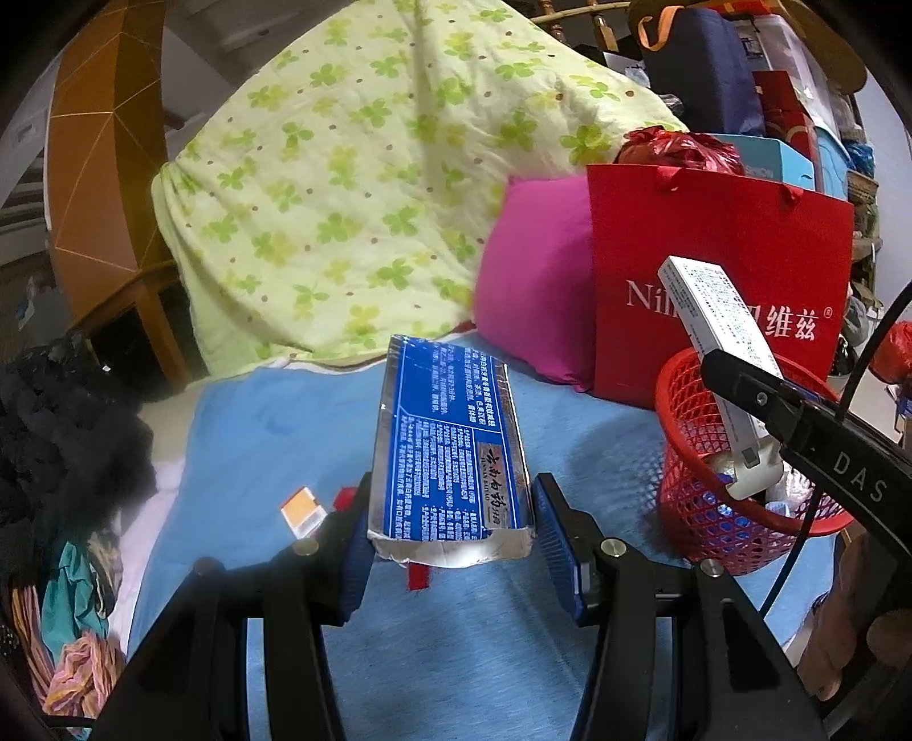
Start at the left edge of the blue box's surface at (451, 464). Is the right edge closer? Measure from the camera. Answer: no
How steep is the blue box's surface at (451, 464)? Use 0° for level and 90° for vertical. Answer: 34 deg
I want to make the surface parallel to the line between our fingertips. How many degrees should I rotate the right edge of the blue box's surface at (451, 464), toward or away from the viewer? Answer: turn it toward the viewer by 17 deg
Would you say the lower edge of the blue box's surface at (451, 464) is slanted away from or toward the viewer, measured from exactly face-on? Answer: toward
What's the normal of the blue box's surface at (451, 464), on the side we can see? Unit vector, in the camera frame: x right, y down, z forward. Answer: [0.31, -0.69, -0.65]
